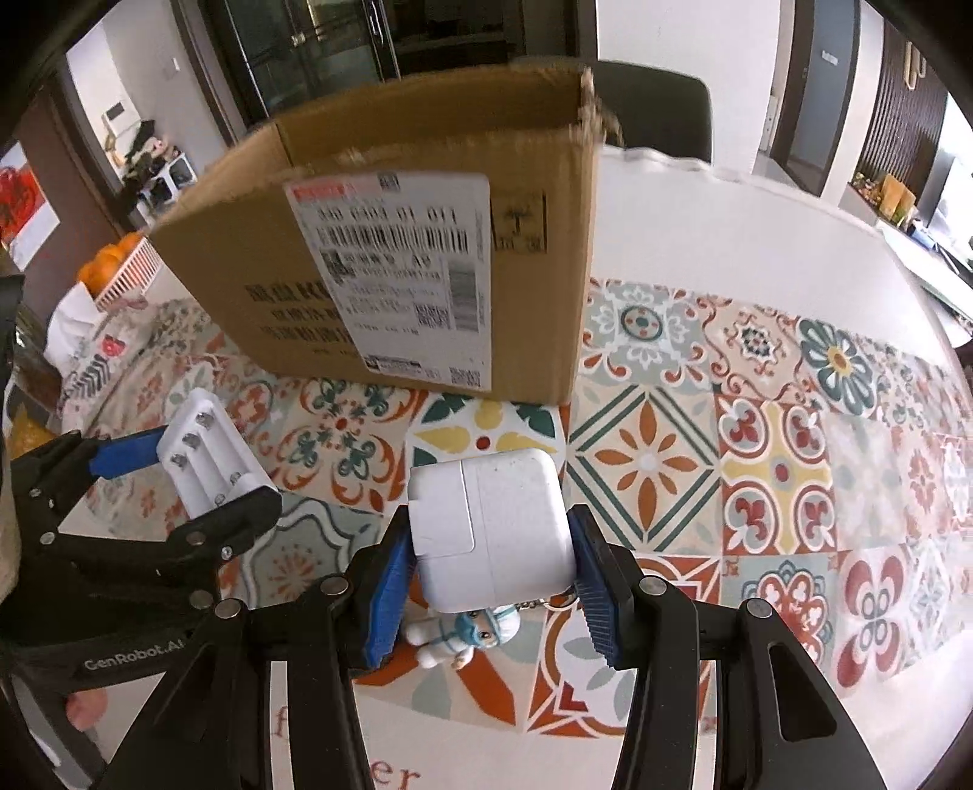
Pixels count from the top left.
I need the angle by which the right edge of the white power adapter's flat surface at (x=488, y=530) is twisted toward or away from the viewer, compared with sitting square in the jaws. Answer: toward by 1°
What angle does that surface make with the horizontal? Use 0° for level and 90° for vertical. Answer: 8°
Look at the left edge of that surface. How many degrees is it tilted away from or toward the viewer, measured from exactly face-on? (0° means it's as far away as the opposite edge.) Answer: away by 2°
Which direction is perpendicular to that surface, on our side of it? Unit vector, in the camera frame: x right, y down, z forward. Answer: (-0.04, -0.43, -0.90)
